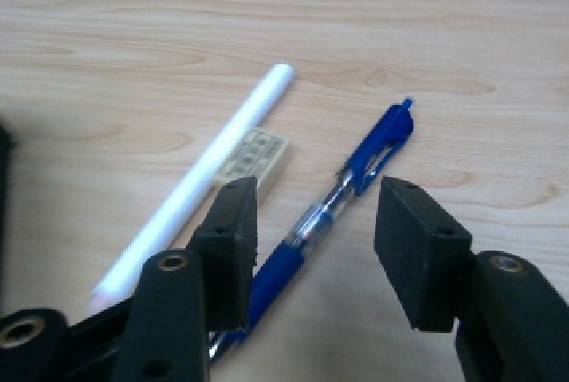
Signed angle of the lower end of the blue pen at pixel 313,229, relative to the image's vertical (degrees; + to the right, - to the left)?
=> -38
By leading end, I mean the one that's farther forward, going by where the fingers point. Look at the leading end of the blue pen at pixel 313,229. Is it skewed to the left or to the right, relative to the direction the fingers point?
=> Right
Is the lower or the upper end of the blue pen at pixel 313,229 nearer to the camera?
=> Lower
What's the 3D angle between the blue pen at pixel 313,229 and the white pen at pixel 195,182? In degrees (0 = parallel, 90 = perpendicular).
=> 9°
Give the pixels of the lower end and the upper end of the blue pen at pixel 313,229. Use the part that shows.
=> 211,361 and 412,101
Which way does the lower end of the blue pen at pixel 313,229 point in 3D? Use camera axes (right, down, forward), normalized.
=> [-0.60, 0.69, -0.39]
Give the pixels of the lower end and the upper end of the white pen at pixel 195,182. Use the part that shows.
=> 92,313 and 288,64
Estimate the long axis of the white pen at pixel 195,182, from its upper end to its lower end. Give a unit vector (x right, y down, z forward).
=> [-0.47, 0.76, -0.46]
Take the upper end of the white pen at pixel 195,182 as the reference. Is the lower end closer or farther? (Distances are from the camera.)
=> Closer
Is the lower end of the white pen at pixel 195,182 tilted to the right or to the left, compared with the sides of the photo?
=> Left
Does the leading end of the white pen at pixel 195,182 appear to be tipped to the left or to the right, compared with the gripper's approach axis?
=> Right
